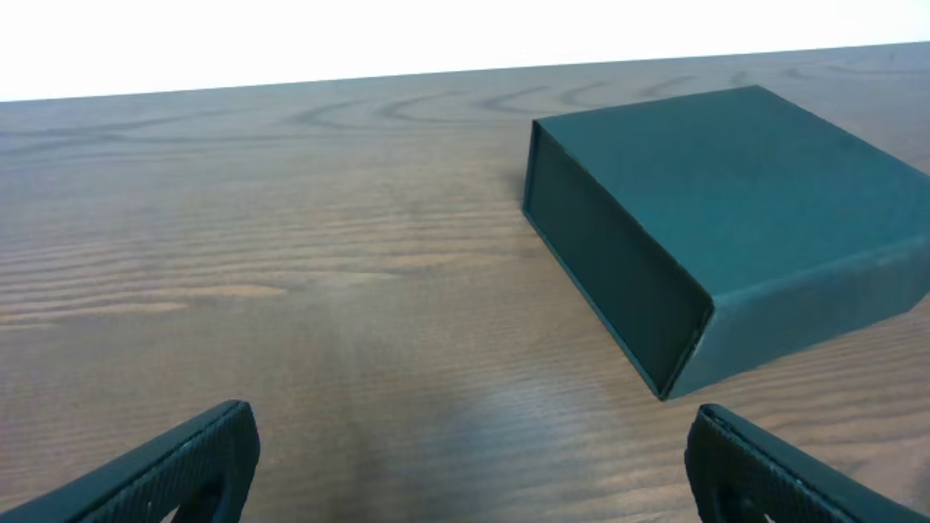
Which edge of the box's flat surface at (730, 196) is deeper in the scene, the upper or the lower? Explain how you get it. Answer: Normal (right, down, forward): x=0.02, y=-0.72, z=-0.70
Result: the upper edge
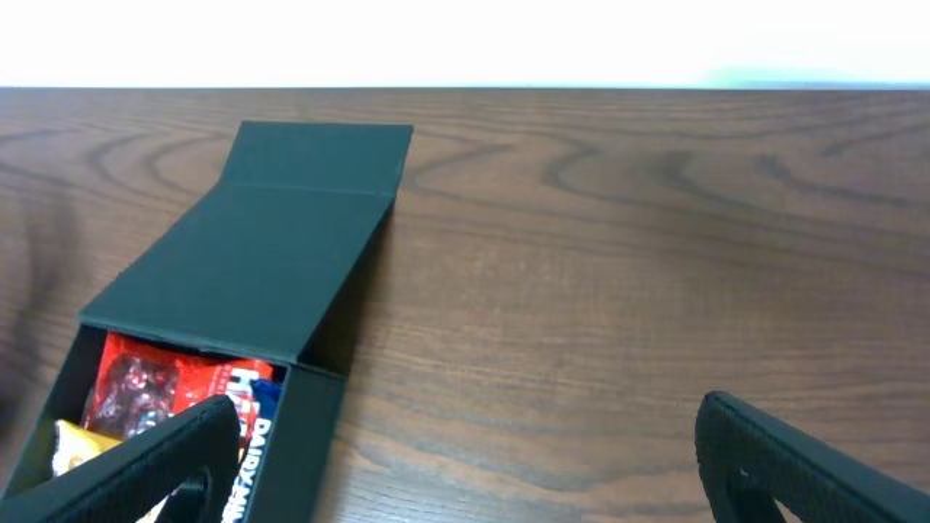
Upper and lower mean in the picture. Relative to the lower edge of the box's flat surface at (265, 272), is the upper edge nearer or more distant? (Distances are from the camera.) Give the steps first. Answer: Normal (right, down, forward): x=-0.11, y=-0.72, z=-0.69
Result: more distant
